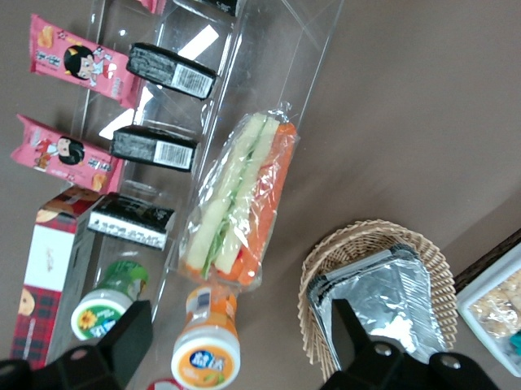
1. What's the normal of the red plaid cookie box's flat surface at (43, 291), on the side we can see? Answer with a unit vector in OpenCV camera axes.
x=0.10, y=0.30, z=-0.95
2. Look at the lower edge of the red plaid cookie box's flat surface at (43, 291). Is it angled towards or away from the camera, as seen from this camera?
away from the camera
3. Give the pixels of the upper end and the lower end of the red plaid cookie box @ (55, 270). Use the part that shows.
(73, 185) and (32, 368)
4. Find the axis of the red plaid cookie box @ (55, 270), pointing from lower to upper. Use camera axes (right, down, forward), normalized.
x=0.34, y=-0.92, z=-0.22
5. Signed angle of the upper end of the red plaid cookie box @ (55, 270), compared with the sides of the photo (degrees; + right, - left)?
13
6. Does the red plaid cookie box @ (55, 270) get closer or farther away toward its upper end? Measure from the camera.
closer
